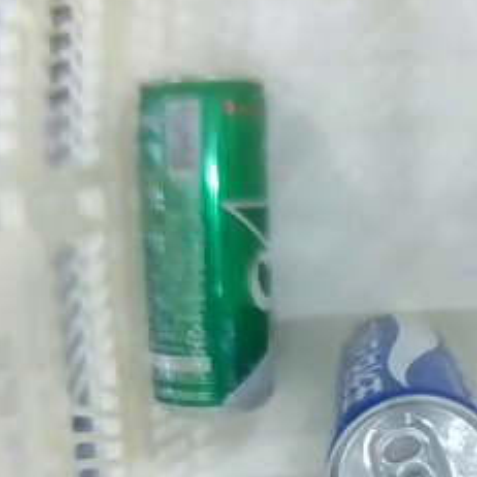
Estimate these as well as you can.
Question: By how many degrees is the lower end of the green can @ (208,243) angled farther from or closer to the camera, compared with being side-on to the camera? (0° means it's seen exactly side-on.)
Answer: 5 degrees farther from the camera

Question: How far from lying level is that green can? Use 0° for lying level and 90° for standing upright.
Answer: 1 degree

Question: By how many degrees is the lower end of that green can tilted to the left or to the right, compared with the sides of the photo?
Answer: 1 degree to the right

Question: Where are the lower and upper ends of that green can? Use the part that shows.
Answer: (214,407) and (207,79)

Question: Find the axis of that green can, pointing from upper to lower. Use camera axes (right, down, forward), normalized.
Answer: [0.02, 1.00, 0.08]

